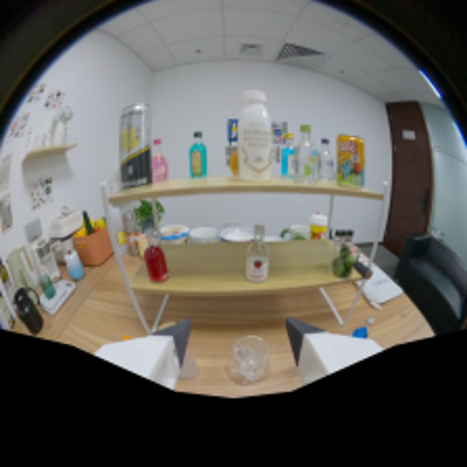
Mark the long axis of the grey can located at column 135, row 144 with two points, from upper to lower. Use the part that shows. column 137, row 103 and column 137, row 186
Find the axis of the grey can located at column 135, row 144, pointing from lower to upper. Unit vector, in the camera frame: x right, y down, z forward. (-0.02, -0.93, -0.37)
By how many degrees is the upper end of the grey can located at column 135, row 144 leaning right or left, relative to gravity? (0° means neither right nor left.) 0 degrees
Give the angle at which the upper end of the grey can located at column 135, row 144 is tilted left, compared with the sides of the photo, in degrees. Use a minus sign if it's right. 0
